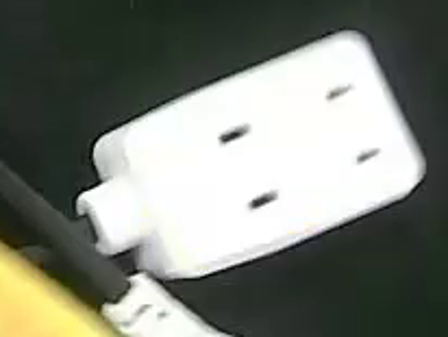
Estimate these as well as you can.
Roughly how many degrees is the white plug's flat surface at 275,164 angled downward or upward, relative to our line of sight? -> Up by 10 deg
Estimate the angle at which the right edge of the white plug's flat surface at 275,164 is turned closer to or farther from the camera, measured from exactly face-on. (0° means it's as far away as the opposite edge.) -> Farther by 25 deg
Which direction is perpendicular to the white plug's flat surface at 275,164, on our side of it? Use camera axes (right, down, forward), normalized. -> x=0.38, y=-0.15, z=-0.91
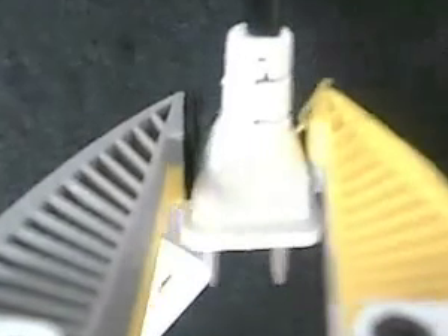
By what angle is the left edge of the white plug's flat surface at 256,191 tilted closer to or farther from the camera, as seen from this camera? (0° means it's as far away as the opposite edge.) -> Closer by 3 deg
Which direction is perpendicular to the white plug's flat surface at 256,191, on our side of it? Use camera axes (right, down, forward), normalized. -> x=0.00, y=0.21, z=-0.98
